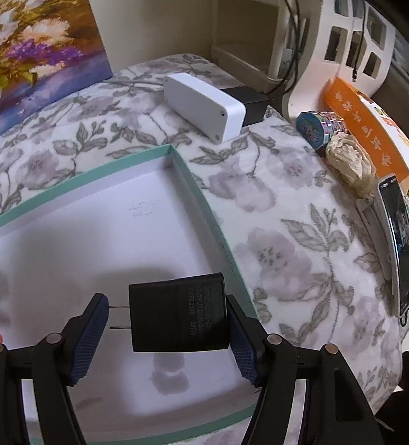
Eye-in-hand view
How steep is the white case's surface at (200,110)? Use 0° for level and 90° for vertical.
83°
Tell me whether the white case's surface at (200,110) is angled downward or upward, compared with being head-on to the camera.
down
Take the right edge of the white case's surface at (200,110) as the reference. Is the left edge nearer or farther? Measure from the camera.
farther
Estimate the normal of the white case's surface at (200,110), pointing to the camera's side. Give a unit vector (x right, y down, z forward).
(-0.78, 0.46, -0.43)
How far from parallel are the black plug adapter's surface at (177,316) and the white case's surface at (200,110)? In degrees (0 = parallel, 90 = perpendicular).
76°
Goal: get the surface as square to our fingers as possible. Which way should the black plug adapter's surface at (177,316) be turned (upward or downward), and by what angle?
turn it 29° down
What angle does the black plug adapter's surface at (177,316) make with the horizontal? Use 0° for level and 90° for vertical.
8°
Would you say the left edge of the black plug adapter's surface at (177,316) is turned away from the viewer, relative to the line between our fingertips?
yes
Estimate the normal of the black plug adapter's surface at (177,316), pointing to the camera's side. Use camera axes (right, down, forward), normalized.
(0.02, -0.32, -0.95)
